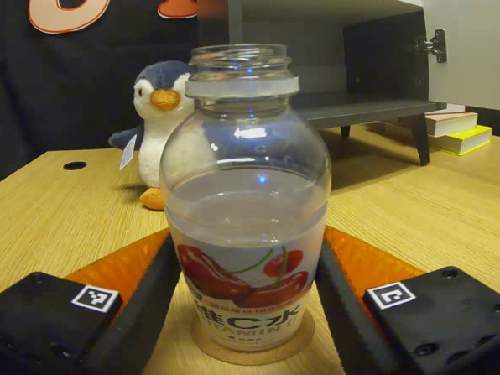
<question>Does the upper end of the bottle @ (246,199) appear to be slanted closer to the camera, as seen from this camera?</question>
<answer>yes</answer>
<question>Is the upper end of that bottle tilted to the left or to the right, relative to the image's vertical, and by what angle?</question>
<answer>0°</answer>
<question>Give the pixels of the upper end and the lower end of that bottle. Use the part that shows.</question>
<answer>(244,44) and (246,350)</answer>
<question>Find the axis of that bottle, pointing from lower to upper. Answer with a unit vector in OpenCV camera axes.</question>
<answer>[-0.01, -0.97, -0.24]</answer>
